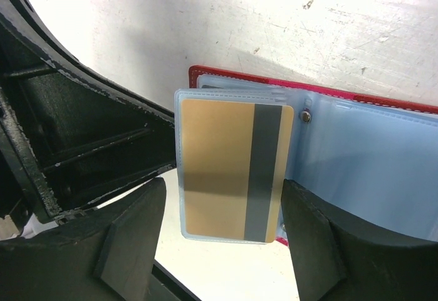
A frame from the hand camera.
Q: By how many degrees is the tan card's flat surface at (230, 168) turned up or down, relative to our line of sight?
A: 27 degrees down
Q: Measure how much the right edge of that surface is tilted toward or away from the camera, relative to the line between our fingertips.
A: 5 degrees toward the camera
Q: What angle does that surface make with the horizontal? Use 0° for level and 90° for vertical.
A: 30 degrees
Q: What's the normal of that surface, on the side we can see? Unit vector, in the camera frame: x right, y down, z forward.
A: (-0.12, 0.40, -0.91)
